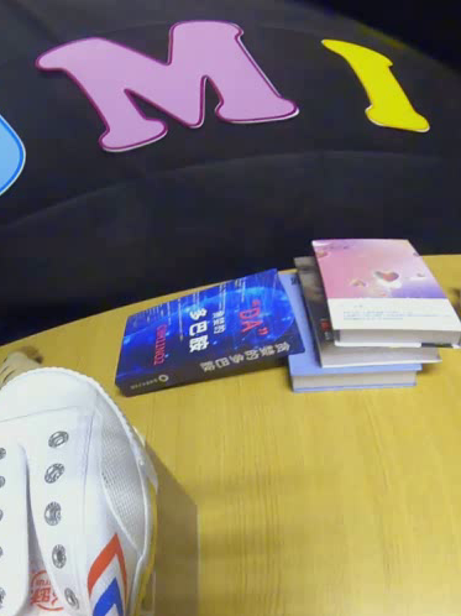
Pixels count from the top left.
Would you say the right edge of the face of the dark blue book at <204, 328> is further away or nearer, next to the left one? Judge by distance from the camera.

Nearer.

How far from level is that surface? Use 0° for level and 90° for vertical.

7 deg.

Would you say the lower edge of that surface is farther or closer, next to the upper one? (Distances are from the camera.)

Closer.

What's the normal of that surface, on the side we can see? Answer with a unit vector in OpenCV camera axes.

[-0.36, -0.75, -0.55]

